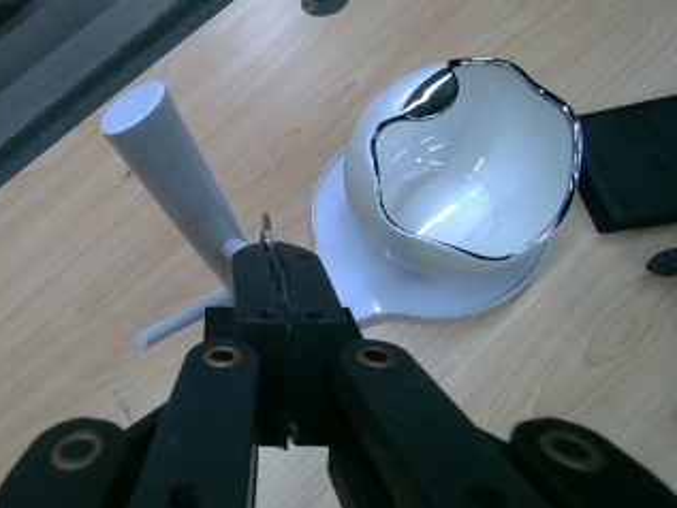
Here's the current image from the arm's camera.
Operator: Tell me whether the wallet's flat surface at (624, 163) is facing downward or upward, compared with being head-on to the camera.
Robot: up
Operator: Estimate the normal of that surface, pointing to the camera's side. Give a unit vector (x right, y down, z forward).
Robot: x=-0.01, y=-0.39, z=-0.92
